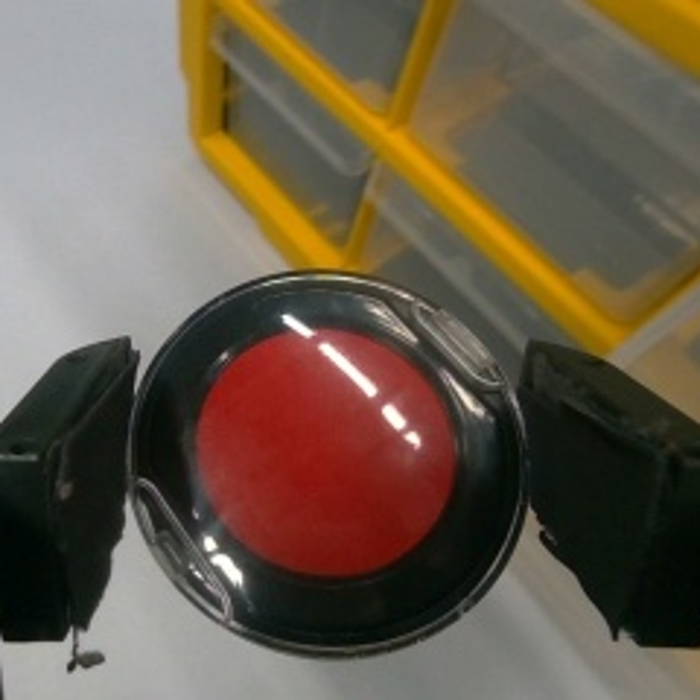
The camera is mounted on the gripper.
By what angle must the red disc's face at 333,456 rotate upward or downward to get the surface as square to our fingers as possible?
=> turn it 45° down
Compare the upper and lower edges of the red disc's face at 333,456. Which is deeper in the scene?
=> upper
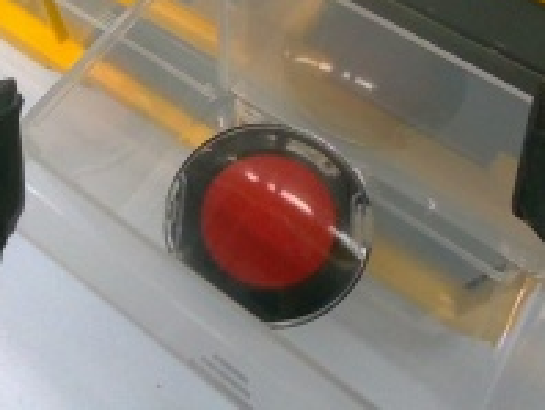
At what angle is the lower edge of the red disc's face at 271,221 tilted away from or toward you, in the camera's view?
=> 6° toward
